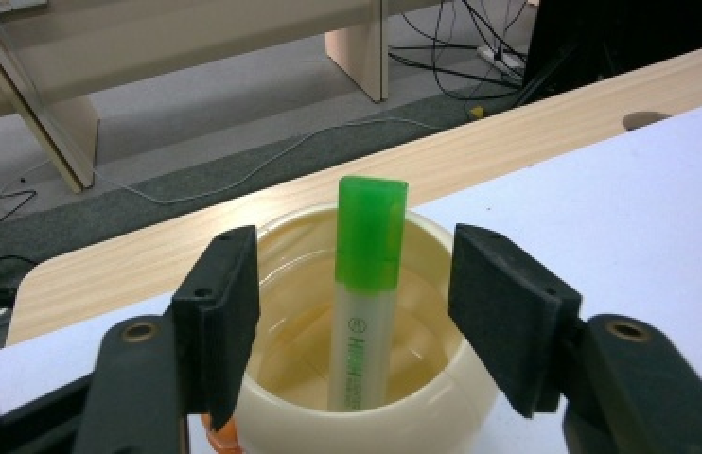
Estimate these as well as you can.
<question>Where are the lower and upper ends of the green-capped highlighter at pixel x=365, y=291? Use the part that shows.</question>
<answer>x=354, y=412 and x=375, y=178</answer>
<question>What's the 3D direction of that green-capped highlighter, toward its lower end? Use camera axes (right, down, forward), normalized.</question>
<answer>[-0.07, 0.94, 0.33]</answer>
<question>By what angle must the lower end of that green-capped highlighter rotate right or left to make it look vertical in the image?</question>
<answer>Turn it 5 degrees right.</answer>
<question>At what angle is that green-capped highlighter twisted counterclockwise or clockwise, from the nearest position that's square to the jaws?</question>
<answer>2 degrees clockwise.</answer>
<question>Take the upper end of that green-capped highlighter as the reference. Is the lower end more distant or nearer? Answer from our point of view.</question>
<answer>More distant.</answer>
